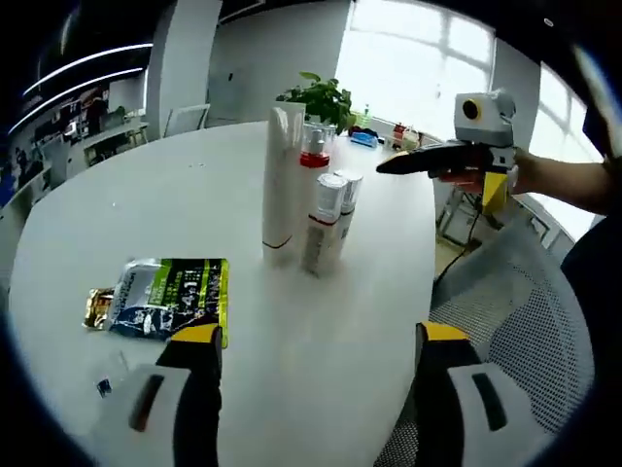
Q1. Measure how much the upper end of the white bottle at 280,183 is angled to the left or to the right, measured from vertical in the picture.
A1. to the right by 4°

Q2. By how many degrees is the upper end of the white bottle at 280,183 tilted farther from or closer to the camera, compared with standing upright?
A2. 0°

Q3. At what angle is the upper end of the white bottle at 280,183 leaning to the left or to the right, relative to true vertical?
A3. to the left by 2°

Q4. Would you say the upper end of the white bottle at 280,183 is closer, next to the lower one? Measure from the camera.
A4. yep

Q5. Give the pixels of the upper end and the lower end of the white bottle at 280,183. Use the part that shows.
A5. 287,102 and 277,264

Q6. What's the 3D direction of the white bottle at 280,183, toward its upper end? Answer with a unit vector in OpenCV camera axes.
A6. x=0.12, y=-0.79, z=-0.60

